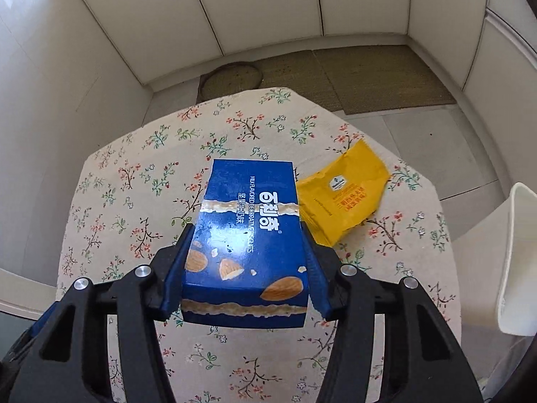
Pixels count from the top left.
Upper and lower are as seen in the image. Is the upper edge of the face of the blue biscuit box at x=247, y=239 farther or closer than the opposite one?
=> farther
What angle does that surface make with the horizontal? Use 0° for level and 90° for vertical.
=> 25°
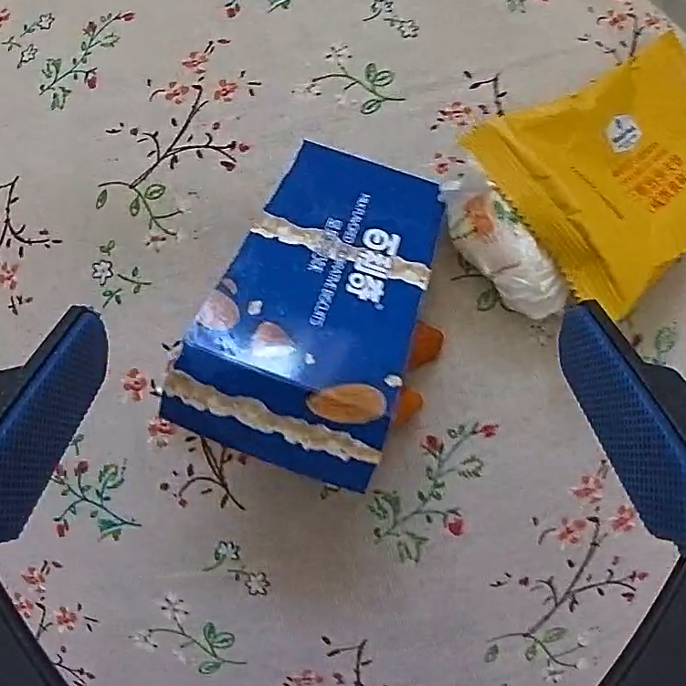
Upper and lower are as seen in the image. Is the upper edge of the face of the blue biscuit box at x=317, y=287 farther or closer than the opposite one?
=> farther
